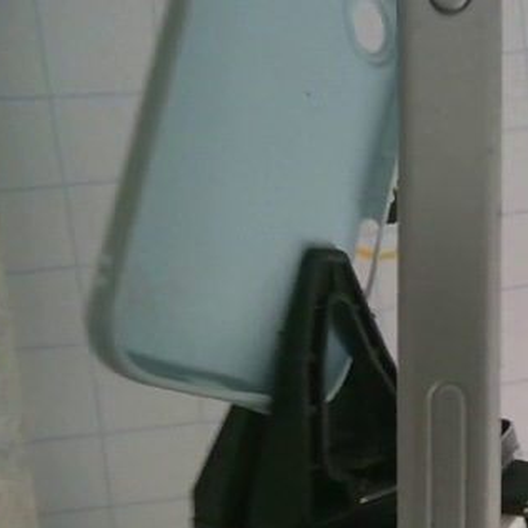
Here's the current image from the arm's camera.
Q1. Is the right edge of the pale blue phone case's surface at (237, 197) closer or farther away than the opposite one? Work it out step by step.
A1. Normal (right, down, forward): (0.69, 0.05, -0.72)
Result: farther away

